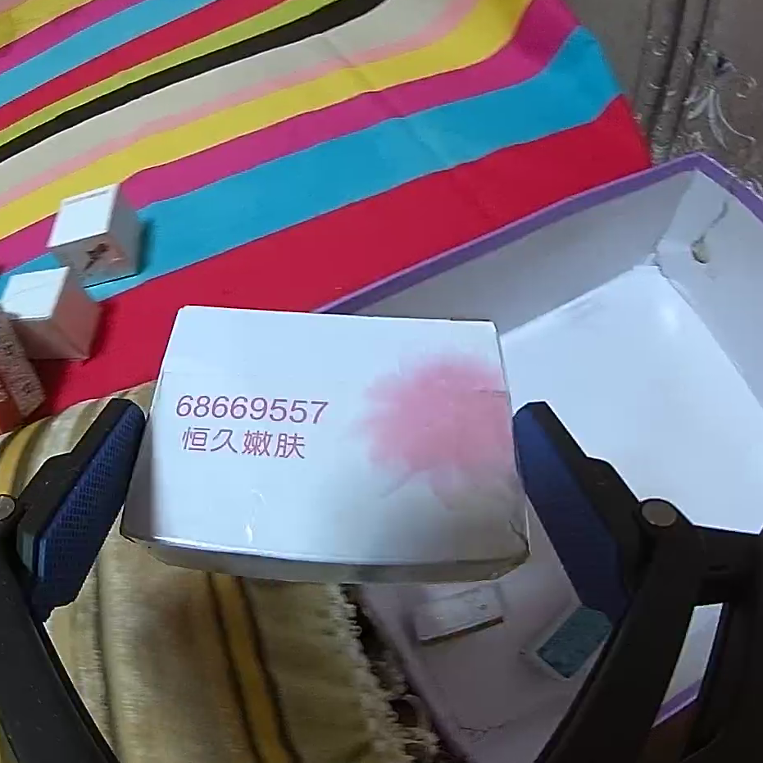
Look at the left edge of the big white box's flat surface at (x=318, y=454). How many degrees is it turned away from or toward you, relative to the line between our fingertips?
0 degrees
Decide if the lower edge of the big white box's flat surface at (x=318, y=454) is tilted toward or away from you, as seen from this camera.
Toward
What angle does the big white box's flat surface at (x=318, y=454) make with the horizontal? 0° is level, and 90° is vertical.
9 degrees
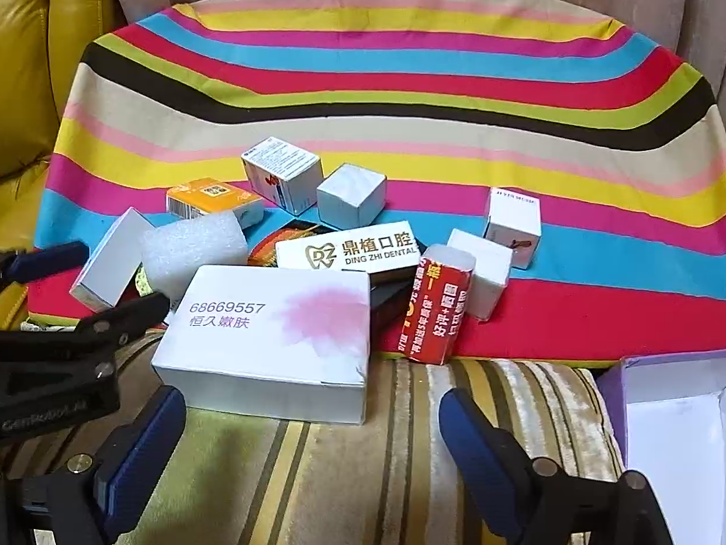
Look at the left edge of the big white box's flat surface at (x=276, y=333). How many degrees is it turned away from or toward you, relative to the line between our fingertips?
Away by 3 degrees
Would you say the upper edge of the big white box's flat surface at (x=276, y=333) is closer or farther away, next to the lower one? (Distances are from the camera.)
Farther away
